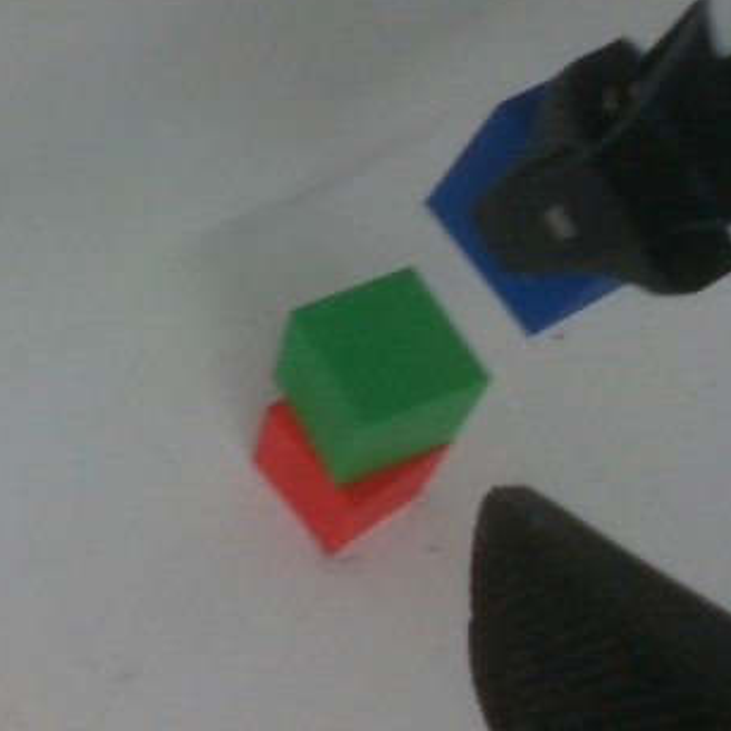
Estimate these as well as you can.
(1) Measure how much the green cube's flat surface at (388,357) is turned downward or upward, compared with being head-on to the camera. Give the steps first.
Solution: Normal (right, down, forward): x=0.16, y=-0.54, z=-0.83
Result: 34° up
